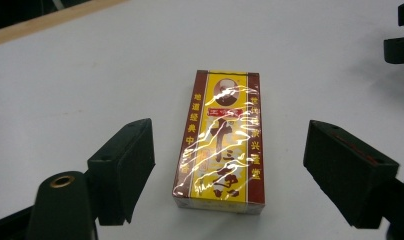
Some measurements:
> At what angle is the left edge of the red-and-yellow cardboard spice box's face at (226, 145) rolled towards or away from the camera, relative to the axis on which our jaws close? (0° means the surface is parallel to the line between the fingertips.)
away by 2 degrees
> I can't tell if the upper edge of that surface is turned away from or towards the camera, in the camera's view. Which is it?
away
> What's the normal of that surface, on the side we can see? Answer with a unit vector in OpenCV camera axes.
[-0.05, -0.59, -0.81]
